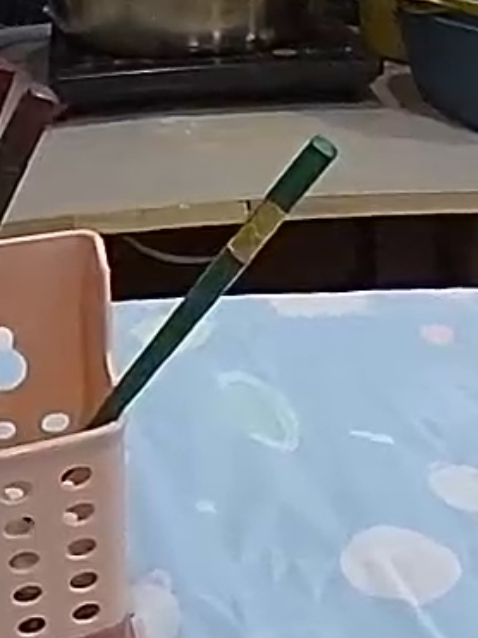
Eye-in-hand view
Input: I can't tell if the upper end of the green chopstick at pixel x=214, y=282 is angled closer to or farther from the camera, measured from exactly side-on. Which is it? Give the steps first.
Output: Ends: upper x=329, y=140; lower x=99, y=425
Axis, lower to upper (right, down, forward): (0.54, -0.63, -0.57)
Result: Closer to the camera.
